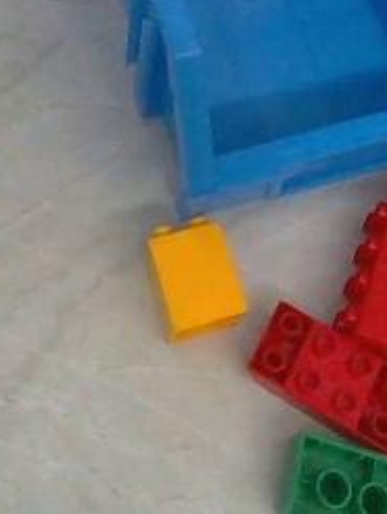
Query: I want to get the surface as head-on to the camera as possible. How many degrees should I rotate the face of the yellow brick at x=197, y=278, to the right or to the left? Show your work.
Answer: Normal (right, down, forward): x=0.10, y=-0.23, z=-0.97
Result: Turn it left by 6 degrees
